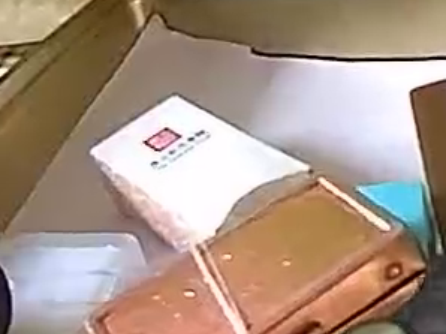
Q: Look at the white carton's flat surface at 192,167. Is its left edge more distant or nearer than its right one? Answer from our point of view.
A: more distant
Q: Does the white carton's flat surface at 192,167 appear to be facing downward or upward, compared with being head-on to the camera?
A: up
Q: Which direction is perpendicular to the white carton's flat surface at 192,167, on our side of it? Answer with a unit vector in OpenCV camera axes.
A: [-0.29, -0.80, -0.53]
